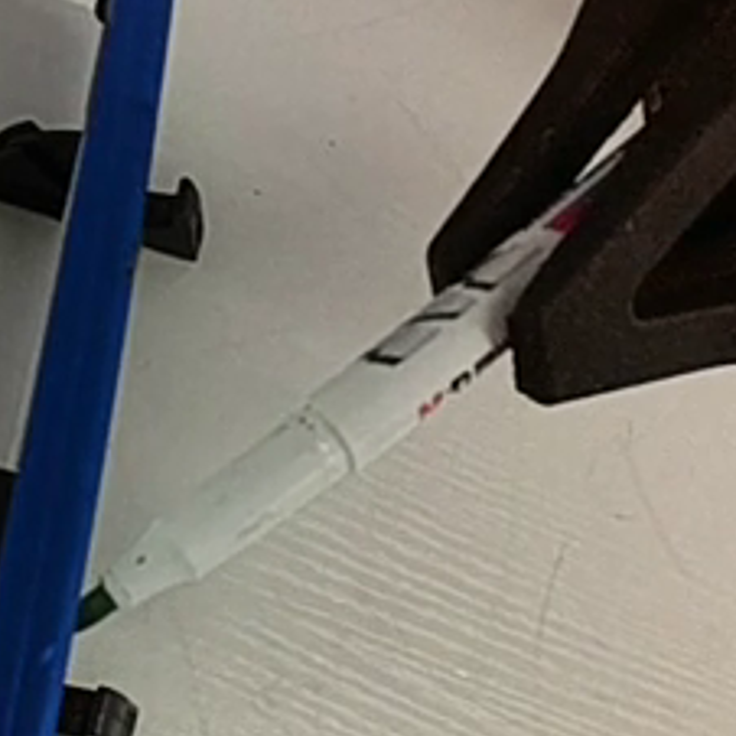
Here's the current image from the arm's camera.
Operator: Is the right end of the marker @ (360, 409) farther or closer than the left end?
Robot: Farther.
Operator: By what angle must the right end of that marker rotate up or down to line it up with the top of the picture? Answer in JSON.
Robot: {"turn": "down", "degrees": 40}
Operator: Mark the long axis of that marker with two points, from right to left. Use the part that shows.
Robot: (626, 172) and (81, 629)
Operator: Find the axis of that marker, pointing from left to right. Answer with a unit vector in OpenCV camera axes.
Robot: (0.74, -0.60, 0.30)
